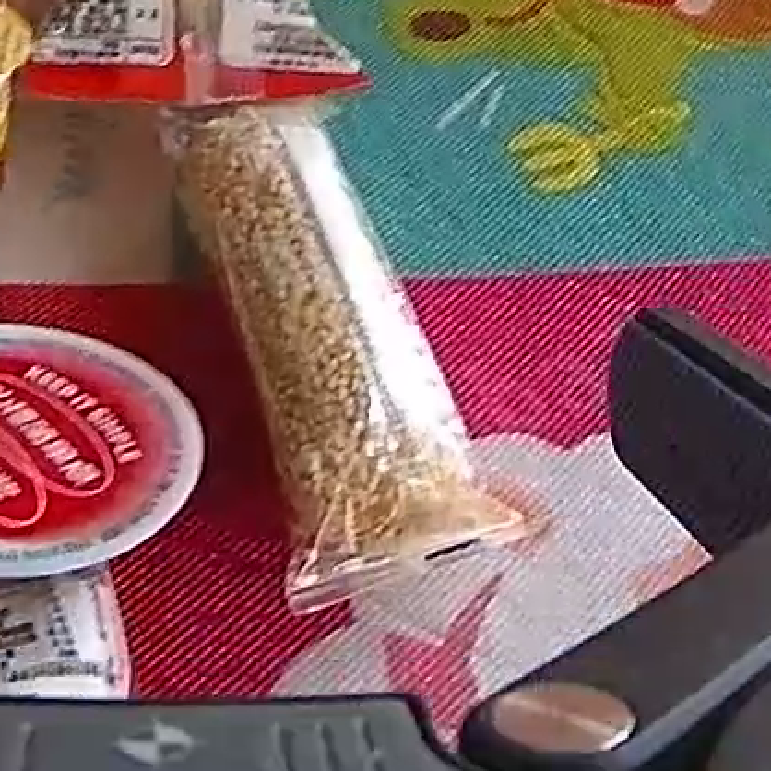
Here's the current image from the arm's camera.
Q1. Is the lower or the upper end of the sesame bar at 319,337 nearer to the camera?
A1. Lower.

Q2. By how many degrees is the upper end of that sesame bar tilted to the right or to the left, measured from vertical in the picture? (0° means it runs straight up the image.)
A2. 19 degrees left.

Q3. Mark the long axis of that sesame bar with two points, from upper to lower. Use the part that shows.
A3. 231,90 and 406,584

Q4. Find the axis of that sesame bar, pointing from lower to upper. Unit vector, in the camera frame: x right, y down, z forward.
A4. (-0.31, -0.82, 0.48)

